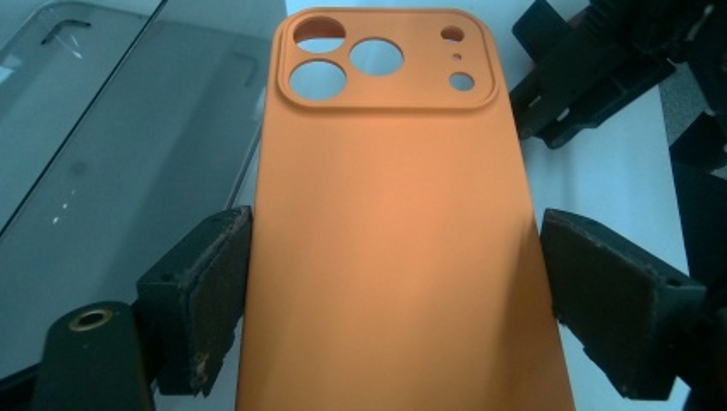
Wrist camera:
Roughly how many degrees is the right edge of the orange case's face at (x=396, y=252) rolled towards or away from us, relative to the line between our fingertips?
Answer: 2° away from us
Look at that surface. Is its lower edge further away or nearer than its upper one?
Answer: Nearer
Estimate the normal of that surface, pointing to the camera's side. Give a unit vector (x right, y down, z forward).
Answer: (0.03, -0.36, -0.93)
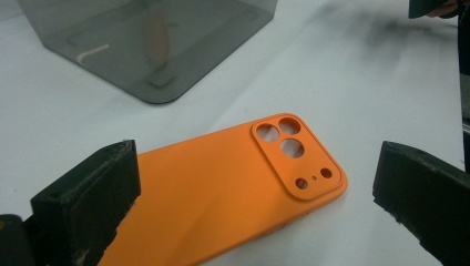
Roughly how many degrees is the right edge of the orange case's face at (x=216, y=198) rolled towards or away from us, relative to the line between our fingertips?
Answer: 4° away from us
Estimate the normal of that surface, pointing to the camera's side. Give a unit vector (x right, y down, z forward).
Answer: (0.08, -0.60, -0.80)
